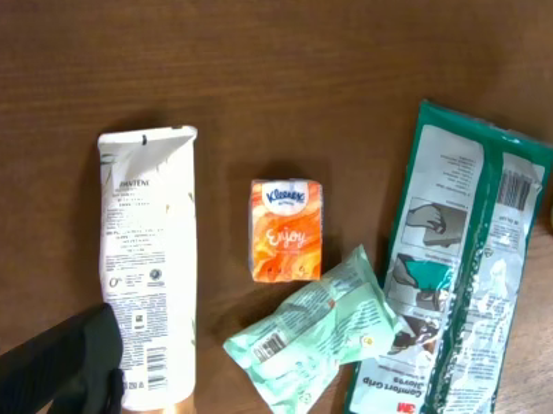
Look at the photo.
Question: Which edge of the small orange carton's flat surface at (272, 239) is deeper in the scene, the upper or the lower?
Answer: lower

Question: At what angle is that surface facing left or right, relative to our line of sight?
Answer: 7 degrees left

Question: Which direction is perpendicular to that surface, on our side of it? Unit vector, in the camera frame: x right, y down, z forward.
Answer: [-0.11, 0.07, -0.99]

